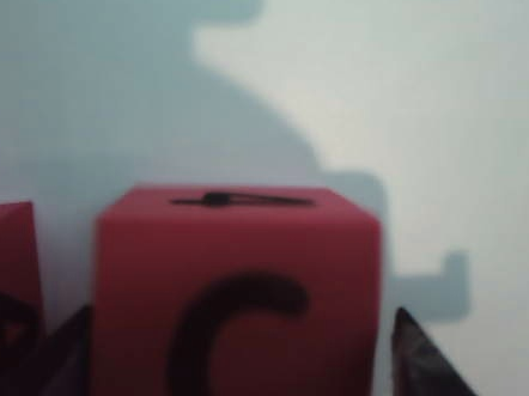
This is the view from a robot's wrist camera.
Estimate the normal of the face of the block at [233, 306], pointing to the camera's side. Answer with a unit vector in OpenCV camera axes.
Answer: (0.05, 0.12, -0.99)
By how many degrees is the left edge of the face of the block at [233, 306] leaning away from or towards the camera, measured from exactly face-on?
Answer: 0°.
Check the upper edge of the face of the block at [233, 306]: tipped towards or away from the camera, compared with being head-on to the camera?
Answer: Towards the camera.
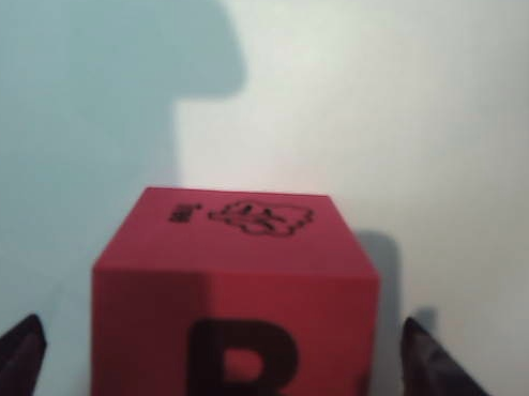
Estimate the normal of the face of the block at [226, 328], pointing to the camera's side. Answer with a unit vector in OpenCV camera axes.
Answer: (0.05, 0.26, -0.97)
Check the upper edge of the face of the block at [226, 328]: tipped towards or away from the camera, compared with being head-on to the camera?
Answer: Towards the camera.
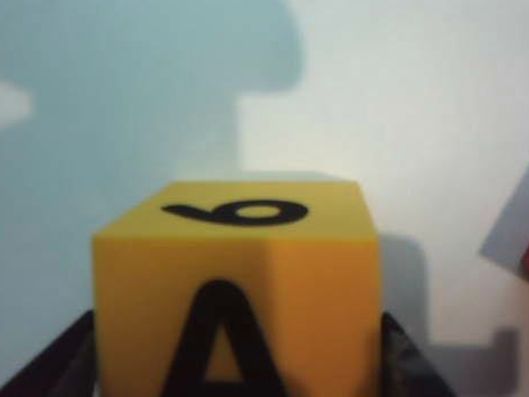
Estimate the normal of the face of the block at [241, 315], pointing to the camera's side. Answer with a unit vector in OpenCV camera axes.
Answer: (-0.07, 0.21, -0.98)
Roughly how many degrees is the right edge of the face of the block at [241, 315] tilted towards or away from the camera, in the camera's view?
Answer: 7° towards the camera.
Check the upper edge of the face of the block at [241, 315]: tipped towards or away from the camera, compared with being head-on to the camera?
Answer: Towards the camera.
